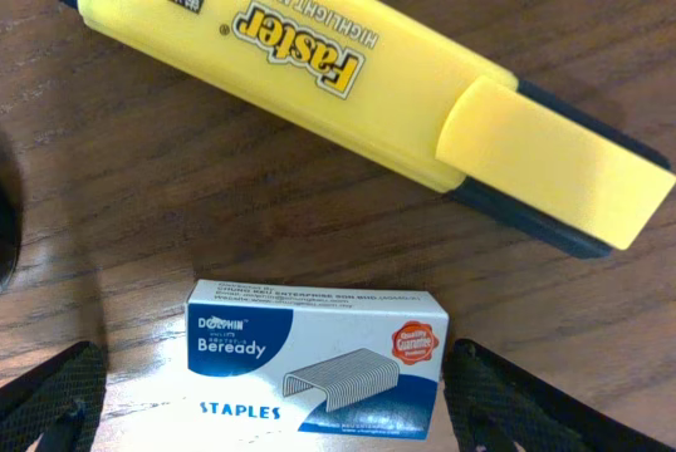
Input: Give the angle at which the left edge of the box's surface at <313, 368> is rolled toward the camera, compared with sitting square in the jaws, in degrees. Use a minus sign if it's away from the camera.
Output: -1
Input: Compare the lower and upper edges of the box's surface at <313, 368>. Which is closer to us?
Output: Upper.
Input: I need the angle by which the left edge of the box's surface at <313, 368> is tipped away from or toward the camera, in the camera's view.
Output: 4° toward.
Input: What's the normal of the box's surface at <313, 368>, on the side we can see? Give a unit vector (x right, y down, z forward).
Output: x=0.13, y=0.25, z=-0.96
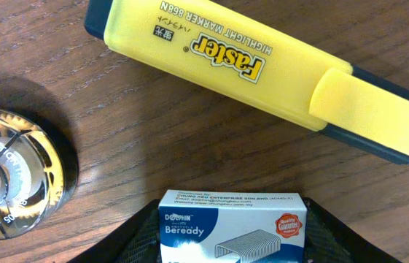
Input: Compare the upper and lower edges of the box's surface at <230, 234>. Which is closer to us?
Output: Upper.
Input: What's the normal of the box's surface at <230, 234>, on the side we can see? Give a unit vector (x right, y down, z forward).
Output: x=-0.10, y=0.11, z=-0.99
